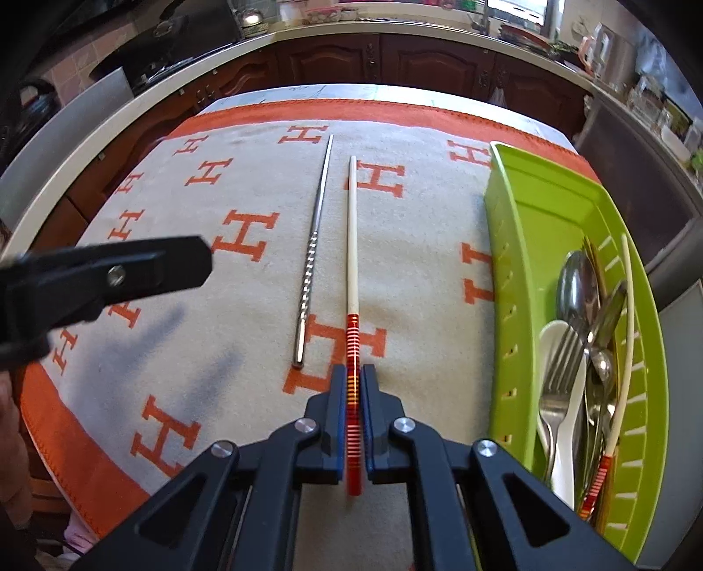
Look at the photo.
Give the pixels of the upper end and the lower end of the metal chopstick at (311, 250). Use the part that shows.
(331, 134) and (297, 368)
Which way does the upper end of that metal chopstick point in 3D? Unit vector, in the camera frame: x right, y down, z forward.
[0.03, -0.86, 0.51]
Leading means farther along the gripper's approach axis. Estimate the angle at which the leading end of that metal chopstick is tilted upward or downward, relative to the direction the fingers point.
48° upward.
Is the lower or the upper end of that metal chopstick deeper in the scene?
The upper end.
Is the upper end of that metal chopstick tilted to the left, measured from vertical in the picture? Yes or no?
No.
